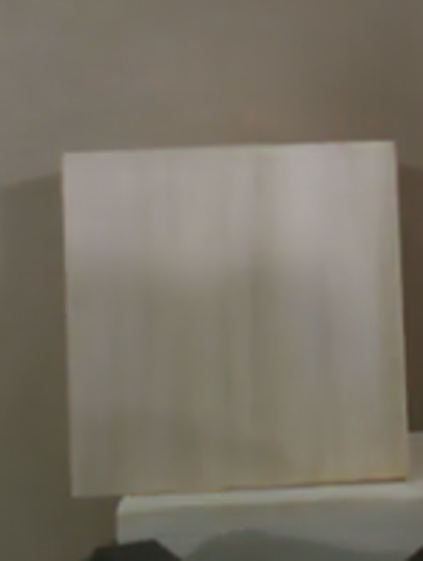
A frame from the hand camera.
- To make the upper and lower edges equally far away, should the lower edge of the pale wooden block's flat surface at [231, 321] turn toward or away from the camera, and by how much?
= 0 degrees
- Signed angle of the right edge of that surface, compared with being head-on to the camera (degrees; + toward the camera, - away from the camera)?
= 3
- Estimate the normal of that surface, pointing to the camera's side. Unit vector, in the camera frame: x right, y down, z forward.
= [-0.07, -0.03, -1.00]
